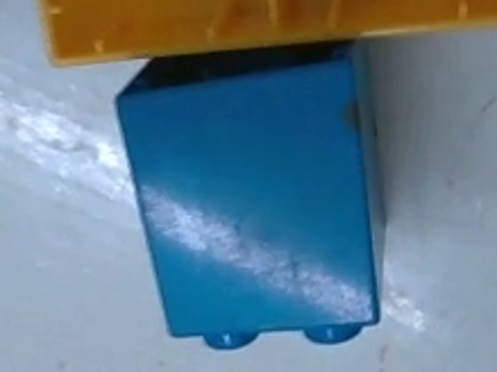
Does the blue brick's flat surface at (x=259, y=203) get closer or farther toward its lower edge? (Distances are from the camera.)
Farther.
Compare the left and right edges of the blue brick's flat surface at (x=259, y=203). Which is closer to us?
Right.
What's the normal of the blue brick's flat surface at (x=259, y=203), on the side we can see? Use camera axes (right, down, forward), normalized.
[-0.14, 0.35, -0.92]
